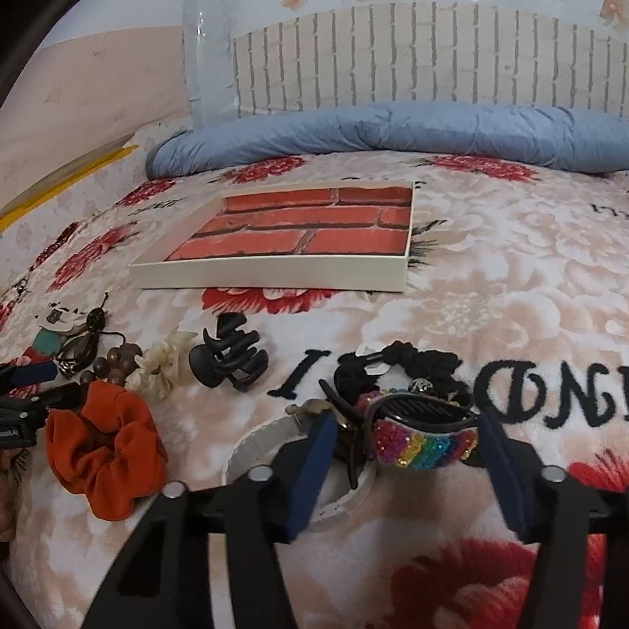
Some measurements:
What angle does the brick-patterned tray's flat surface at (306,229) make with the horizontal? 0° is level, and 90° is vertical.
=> 2 degrees
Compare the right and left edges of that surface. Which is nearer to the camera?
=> the right edge
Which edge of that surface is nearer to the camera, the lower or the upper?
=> the lower edge
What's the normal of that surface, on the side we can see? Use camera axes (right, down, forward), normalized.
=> x=-0.17, y=-0.76, z=-0.63
